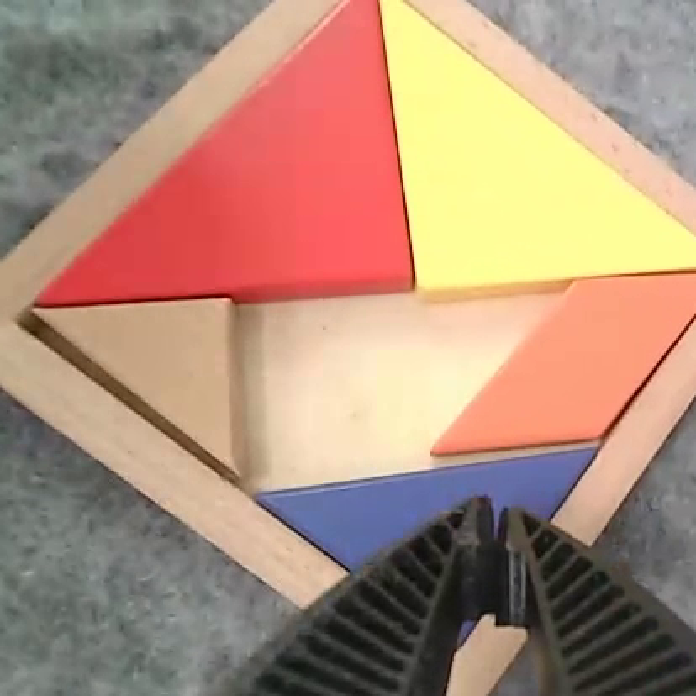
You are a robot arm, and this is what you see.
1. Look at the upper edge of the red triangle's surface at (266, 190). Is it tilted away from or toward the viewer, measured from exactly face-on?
Away.
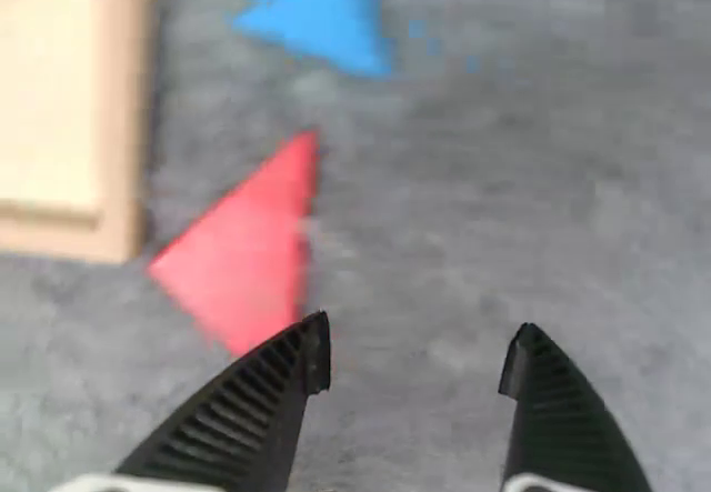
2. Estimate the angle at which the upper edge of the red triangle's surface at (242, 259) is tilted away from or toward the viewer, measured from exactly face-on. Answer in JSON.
{"direction": "toward", "degrees": 19}
